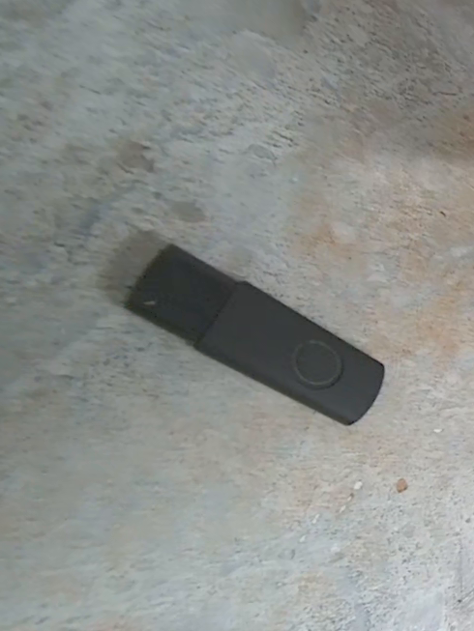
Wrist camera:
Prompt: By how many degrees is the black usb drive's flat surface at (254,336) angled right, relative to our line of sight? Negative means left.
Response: 14

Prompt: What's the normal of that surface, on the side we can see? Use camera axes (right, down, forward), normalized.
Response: (0.23, -0.14, -0.96)

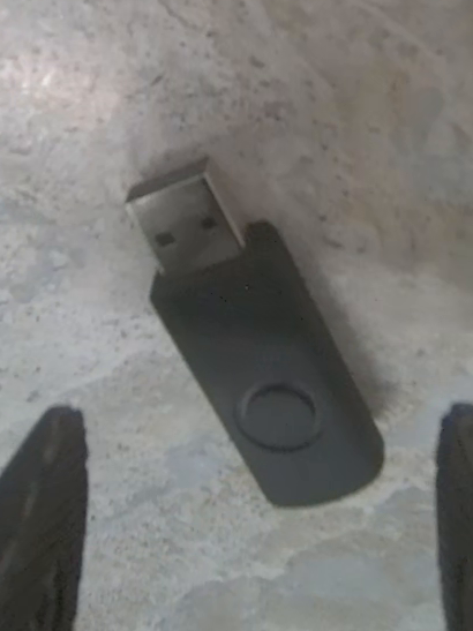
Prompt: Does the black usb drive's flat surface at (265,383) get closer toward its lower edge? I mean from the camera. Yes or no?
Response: no

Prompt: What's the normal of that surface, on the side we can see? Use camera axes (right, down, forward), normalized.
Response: (-0.08, 0.68, -0.73)

